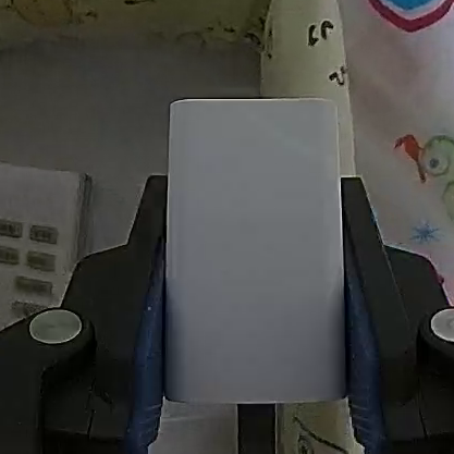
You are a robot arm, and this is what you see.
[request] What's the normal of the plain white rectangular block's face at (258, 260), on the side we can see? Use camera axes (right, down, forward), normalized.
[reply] x=-0.05, y=-0.10, z=-0.99
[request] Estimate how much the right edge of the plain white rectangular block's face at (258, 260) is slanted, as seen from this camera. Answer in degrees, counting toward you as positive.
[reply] 0
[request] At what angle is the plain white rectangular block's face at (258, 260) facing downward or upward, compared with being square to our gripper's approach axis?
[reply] upward by 38 degrees
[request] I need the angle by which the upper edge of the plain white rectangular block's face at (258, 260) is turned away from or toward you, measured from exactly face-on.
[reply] away from me by 3 degrees
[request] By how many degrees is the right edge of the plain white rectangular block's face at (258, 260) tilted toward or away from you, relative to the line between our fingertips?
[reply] toward me by 1 degree
